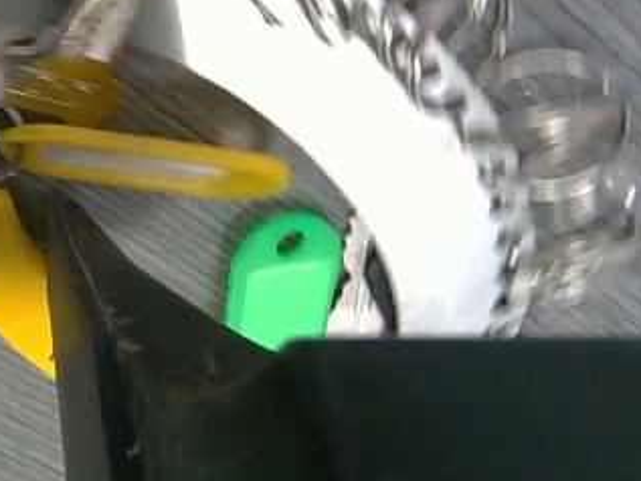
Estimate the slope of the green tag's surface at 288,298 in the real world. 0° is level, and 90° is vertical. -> 7°
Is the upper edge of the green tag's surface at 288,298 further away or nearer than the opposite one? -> nearer
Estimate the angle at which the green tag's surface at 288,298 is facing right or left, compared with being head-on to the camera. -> 14° right
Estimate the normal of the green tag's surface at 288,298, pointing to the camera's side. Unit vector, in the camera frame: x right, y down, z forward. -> (0.22, 0.57, -0.79)
